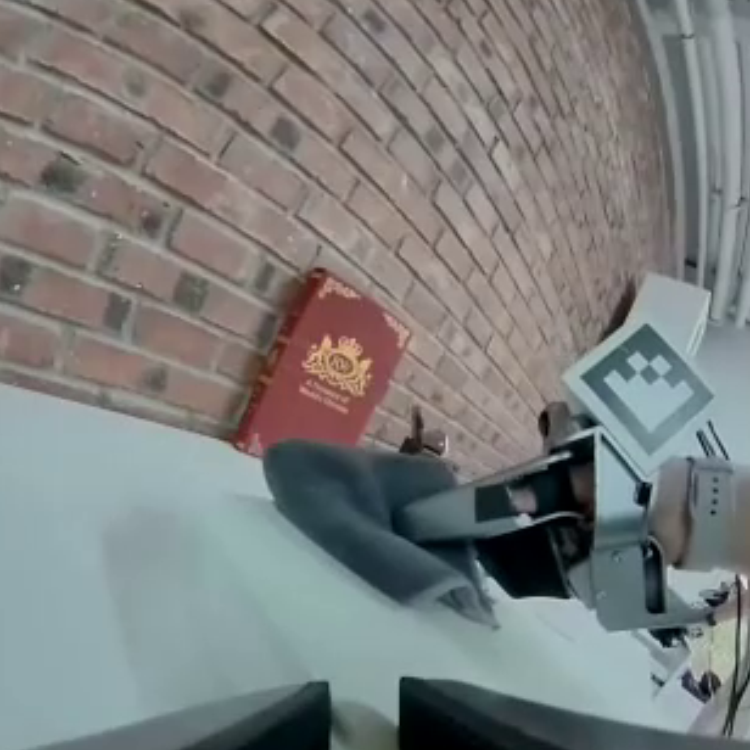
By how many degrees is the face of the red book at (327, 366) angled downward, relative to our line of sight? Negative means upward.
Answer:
9
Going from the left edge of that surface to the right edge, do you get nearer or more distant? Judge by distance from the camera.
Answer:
More distant
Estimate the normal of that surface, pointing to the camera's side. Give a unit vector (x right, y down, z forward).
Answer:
[0.50, 0.18, -0.85]
